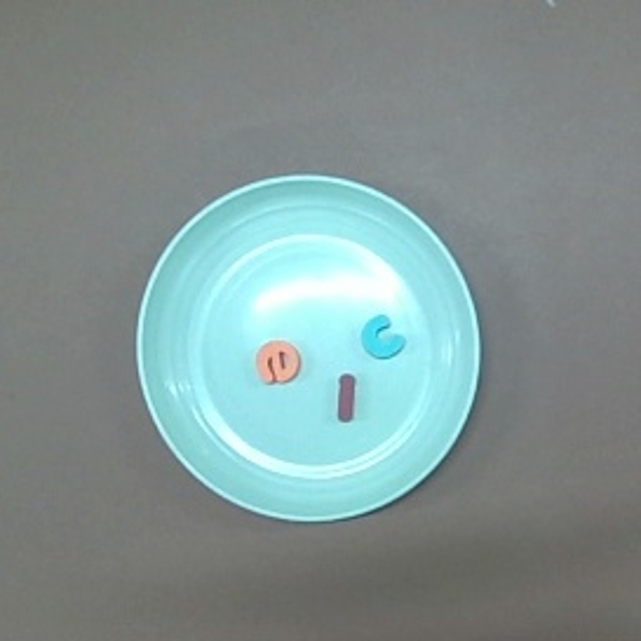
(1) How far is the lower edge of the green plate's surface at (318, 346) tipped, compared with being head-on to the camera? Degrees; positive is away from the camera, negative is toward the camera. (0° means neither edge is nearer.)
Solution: -1
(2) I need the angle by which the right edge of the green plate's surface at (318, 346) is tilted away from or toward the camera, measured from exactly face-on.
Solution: toward by 7 deg
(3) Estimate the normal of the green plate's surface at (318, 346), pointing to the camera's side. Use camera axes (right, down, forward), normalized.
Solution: (-0.11, -0.04, -0.99)
